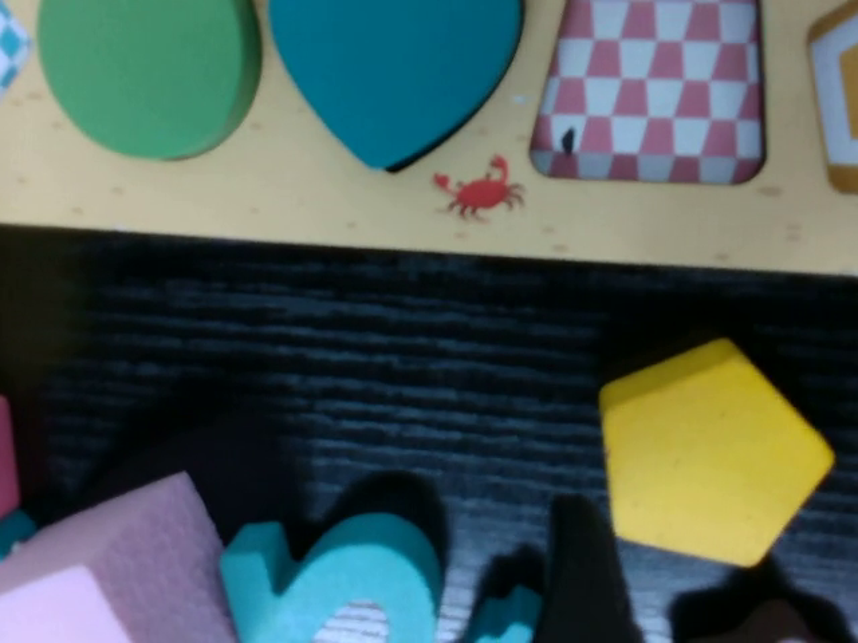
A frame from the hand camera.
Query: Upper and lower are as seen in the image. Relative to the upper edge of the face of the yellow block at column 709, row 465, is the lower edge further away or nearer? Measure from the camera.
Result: Further away
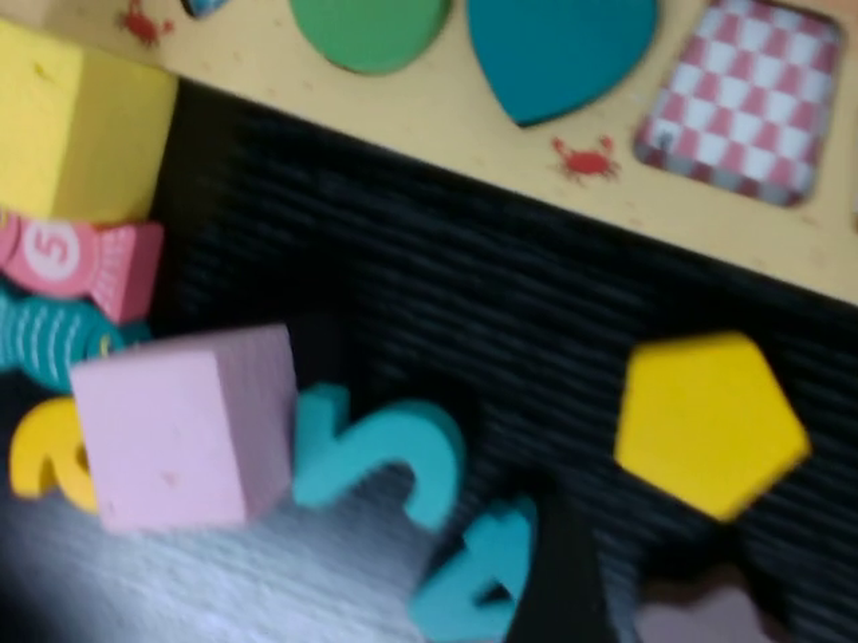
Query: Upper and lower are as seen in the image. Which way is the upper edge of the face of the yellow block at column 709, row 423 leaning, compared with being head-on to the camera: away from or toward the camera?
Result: Toward
